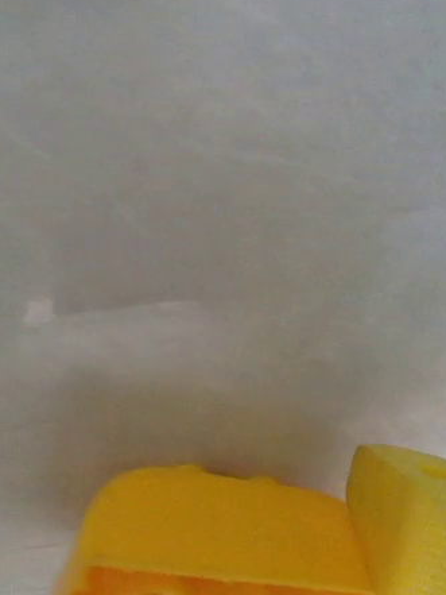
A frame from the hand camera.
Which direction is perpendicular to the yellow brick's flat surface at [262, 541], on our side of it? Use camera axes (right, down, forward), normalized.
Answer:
[0.27, -0.87, -0.41]
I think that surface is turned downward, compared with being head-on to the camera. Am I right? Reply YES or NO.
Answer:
NO
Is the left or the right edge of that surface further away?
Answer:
Right.
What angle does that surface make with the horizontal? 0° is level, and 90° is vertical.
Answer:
86°.
